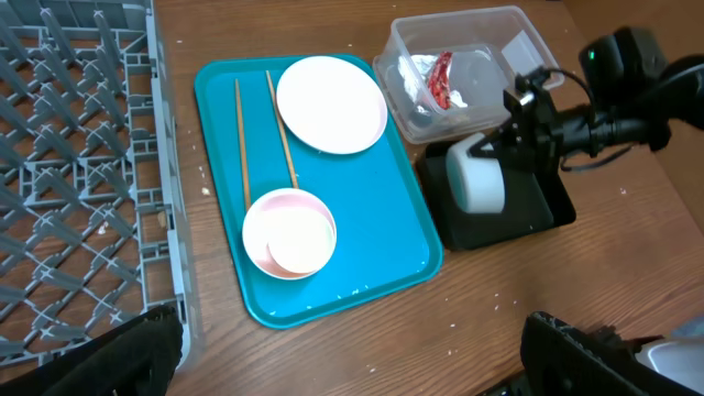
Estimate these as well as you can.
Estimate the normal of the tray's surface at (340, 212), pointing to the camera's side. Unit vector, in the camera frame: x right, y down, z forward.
[0.31, -0.35, -0.89]
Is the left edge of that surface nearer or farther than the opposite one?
Nearer
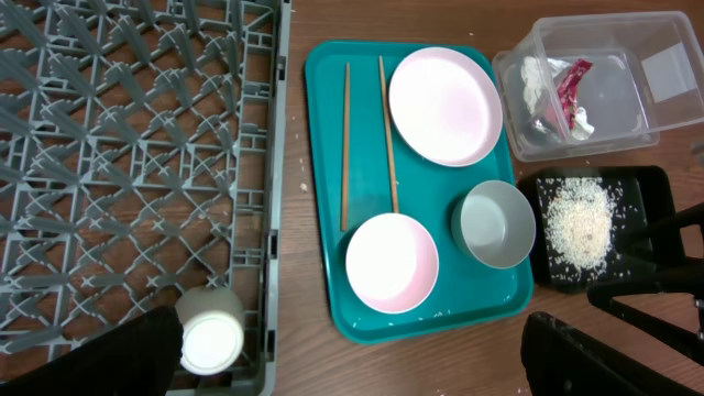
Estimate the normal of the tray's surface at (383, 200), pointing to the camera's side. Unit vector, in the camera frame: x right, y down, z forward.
[0.26, -0.17, -0.95]
